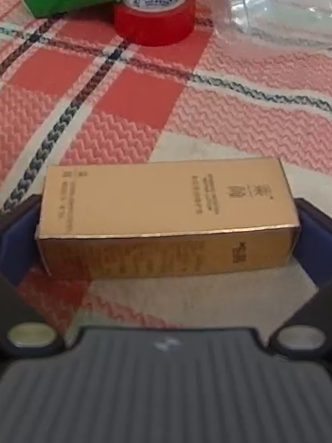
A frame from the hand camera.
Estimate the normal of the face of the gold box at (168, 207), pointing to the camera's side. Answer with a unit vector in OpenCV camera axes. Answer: x=0.02, y=-0.56, z=-0.83
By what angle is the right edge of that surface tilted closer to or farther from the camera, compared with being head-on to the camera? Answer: 2° farther from the camera
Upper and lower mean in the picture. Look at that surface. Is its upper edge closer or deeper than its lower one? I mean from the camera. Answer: Deeper
